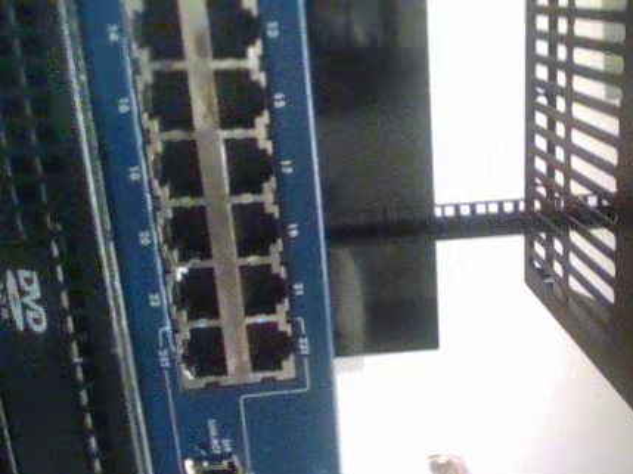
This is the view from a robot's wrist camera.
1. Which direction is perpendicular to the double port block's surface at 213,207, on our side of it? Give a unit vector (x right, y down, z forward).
[0.05, 0.25, -0.97]
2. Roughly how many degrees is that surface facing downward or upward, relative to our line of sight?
13° downward
